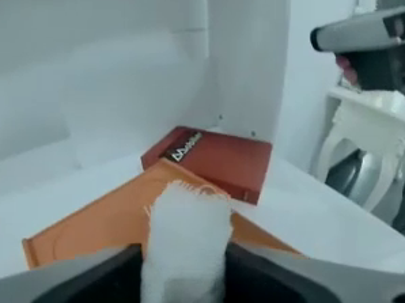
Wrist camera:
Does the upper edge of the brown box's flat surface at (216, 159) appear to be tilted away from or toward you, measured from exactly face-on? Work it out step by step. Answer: Normal (right, down, forward): (0.02, -0.83, -0.55)
Result: away
